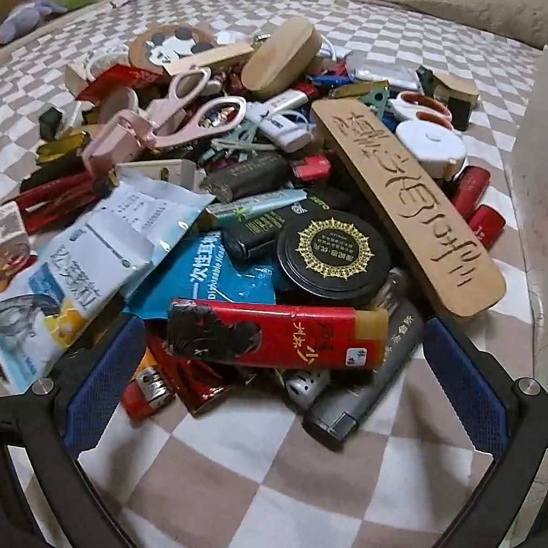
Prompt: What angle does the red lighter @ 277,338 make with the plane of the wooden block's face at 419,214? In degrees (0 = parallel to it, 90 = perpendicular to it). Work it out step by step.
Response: Ends: left 167,326; right 387,340
Axis, right to left (right, down, forward): x=-1.00, y=-0.07, z=-0.01
Other normal: x=0.04, y=-0.52, z=-0.85
Result: 0 deg

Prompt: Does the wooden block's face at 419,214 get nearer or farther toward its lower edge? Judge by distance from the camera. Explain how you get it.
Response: Normal (right, down, forward): x=0.04, y=-0.52, z=-0.85
Result: nearer

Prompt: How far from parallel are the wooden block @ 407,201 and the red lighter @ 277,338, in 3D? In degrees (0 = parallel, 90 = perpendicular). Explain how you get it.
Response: Ends: upper 322,95; lower 482,313
Axis, lower to upper (right, down, forward): x=-0.30, y=-0.82, z=0.49
Other ends: right 387,340; left 167,326
Other axis, left to right: x=1.00, y=0.07, z=0.01
Result: 69 deg

